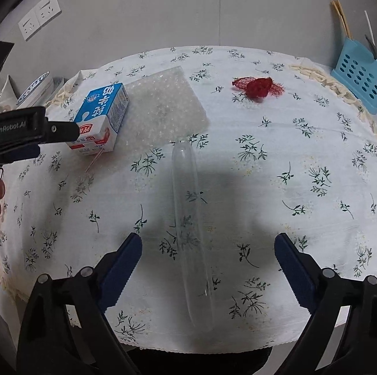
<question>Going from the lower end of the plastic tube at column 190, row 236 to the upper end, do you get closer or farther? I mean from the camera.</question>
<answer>farther</answer>
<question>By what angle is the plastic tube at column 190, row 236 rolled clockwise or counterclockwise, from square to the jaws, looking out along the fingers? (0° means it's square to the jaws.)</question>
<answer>10 deg CCW</answer>
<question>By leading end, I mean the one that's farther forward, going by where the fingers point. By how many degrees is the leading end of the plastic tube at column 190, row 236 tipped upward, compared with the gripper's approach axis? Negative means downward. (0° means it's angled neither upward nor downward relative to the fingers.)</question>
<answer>52</answer>
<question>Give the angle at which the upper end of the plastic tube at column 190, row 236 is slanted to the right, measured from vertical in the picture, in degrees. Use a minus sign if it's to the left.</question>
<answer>-6</answer>
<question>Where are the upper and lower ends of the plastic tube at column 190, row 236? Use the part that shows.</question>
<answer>column 182, row 139 and column 203, row 331</answer>
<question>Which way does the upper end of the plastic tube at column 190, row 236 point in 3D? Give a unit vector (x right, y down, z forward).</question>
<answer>[-0.08, -0.91, 0.41]</answer>
